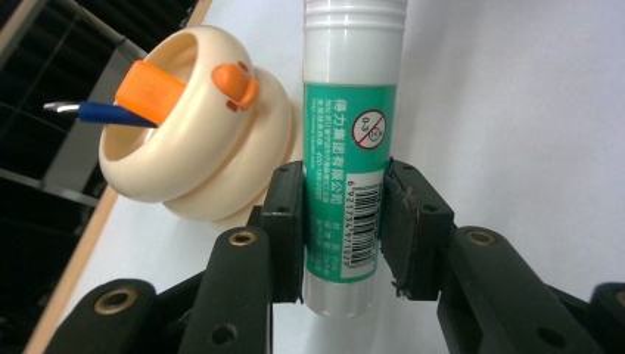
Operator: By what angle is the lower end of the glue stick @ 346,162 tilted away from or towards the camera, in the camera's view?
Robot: 18° away from the camera
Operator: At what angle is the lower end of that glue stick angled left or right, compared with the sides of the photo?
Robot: 4° left
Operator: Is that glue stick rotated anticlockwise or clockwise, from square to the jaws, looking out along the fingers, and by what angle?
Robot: 2° clockwise
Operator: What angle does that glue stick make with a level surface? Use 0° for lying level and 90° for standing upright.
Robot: 35°
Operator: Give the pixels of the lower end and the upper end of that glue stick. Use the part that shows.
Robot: 335,316 and 357,0
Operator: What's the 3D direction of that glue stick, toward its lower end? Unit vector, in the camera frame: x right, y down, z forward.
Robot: [-0.04, 0.95, 0.30]
